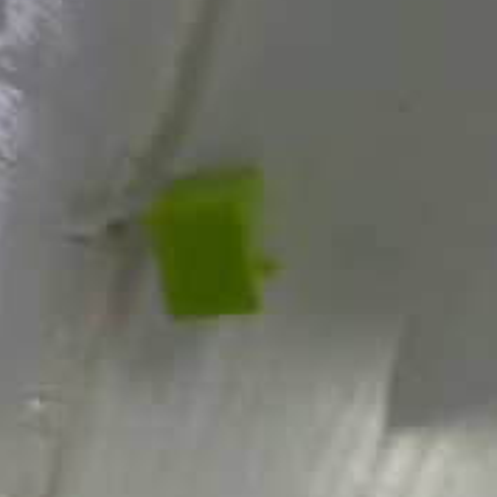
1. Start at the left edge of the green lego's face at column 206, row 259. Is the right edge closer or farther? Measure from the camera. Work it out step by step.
Normal (right, down, forward): [-0.13, 0.28, -0.95]
Result: closer
